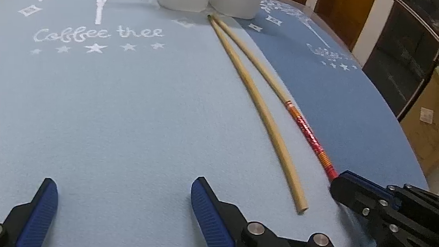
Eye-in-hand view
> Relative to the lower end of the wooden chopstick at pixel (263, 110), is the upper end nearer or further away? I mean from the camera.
further away
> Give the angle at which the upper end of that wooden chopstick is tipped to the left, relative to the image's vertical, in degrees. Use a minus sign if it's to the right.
26
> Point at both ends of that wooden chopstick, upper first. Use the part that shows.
(207, 16) and (303, 212)
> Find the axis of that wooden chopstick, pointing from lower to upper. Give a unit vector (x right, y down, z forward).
[-0.29, -0.78, 0.55]
